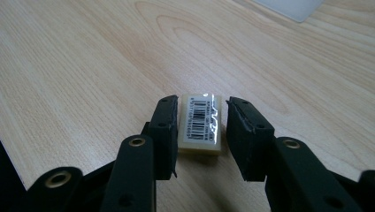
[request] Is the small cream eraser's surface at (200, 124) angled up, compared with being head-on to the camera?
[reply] Yep
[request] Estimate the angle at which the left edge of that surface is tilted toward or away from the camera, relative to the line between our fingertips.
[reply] 3° away from the camera
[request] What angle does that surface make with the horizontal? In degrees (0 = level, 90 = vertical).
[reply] 1°
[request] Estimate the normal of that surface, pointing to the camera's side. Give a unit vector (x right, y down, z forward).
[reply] (-0.05, -0.45, -0.89)
